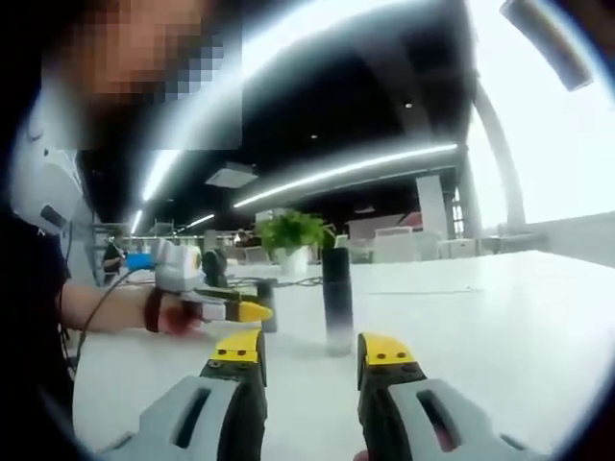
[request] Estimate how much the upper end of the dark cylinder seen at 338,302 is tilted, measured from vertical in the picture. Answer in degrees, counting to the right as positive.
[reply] -5
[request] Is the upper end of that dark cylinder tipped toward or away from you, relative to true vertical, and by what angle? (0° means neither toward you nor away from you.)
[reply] 1 degree away from me.
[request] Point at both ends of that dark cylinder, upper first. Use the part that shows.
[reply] 333,248 and 342,355
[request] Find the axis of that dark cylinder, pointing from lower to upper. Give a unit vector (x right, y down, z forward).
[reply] (-0.09, -0.99, 0.10)
